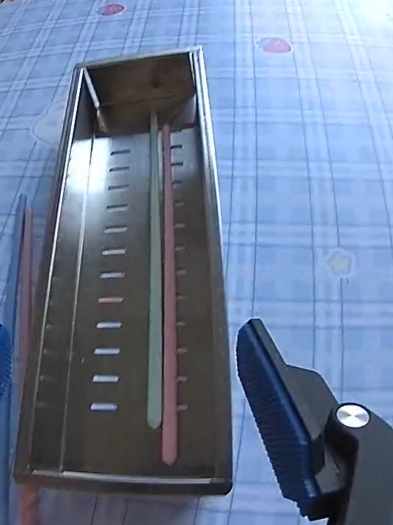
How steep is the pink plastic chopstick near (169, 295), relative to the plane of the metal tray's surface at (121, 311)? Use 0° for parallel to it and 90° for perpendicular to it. 2°
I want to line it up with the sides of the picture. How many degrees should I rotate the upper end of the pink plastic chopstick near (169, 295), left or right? turn it right by 1°
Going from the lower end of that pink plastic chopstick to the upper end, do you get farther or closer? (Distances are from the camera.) farther
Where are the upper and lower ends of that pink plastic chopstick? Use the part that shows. (165, 124) and (168, 465)
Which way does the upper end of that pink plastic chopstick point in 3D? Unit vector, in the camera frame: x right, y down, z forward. (-0.05, -0.87, 0.49)
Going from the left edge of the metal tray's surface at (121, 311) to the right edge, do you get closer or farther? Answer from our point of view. closer
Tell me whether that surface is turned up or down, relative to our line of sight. up
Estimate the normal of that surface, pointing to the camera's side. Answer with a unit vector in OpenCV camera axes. (-0.09, -0.45, -0.89)
